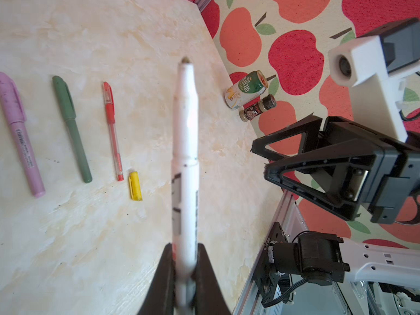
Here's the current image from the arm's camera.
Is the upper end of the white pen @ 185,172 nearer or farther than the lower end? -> nearer
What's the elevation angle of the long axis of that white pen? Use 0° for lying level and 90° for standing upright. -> 30 degrees
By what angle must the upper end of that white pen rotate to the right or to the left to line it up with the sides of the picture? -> 0 degrees
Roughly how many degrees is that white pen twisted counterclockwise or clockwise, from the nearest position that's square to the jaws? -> 0 degrees
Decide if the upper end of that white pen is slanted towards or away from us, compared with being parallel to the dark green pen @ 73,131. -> towards us
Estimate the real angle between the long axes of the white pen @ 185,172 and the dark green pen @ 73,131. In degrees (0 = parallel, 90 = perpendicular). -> 28 degrees
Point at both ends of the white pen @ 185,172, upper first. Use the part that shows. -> 186,57 and 184,309
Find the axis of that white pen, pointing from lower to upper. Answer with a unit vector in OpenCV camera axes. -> x=0.04, y=-0.95, z=-0.31
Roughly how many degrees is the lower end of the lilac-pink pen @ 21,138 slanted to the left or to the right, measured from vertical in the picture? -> to the right by 16 degrees
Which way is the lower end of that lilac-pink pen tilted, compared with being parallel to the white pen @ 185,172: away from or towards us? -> towards us
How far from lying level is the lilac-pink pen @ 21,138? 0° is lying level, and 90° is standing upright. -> 2 degrees
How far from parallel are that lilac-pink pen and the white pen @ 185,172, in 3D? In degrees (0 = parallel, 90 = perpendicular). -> 28 degrees
